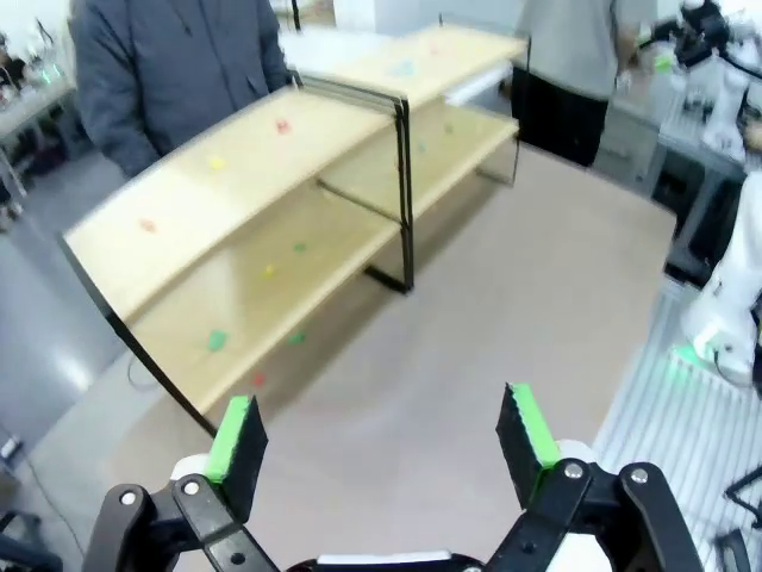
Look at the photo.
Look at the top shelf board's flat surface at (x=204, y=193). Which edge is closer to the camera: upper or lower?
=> Lower.
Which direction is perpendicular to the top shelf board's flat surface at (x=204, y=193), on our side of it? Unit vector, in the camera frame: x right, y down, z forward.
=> (-0.06, -0.64, -0.76)
